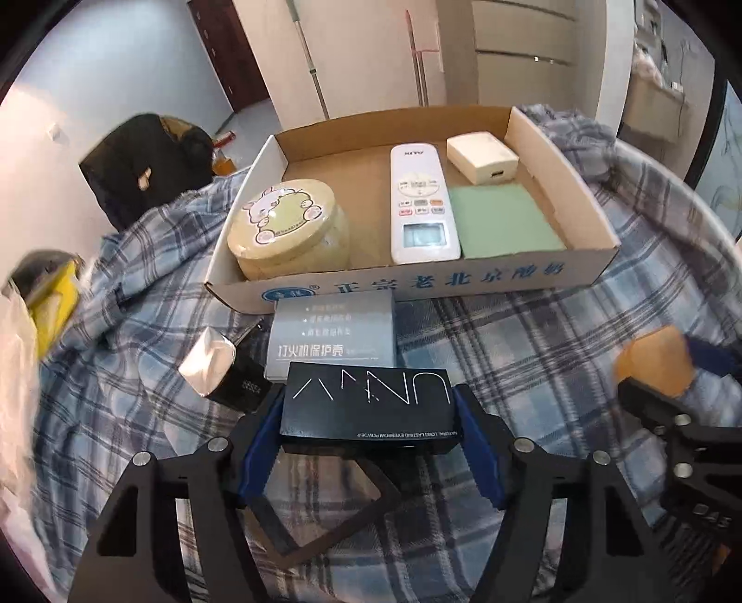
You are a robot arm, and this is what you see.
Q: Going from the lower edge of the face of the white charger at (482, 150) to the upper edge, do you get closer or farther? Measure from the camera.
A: farther
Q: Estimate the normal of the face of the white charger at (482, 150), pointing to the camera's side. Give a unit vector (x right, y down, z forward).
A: x=-0.18, y=-0.45, z=-0.88
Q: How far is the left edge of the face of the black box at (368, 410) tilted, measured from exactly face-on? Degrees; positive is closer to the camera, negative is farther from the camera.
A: 8
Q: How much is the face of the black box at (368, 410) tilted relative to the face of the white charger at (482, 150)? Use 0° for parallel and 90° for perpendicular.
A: 26°
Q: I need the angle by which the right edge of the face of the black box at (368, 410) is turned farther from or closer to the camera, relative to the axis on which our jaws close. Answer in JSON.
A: {"direction": "farther", "degrees": 7}
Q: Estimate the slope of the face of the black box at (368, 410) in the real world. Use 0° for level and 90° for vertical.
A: 22°
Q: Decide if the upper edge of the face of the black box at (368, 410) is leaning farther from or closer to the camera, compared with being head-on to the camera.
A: farther
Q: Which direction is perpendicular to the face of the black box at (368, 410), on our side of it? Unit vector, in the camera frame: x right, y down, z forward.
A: x=0.13, y=-0.72, z=-0.68
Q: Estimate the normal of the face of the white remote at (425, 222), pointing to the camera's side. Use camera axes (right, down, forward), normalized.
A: x=-0.16, y=-0.52, z=-0.84
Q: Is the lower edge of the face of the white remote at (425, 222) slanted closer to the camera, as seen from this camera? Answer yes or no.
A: yes
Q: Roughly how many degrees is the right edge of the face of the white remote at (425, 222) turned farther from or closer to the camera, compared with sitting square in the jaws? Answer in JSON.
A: {"direction": "closer", "degrees": 10}
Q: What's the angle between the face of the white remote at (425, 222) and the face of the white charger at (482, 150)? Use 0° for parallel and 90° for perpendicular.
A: 5°
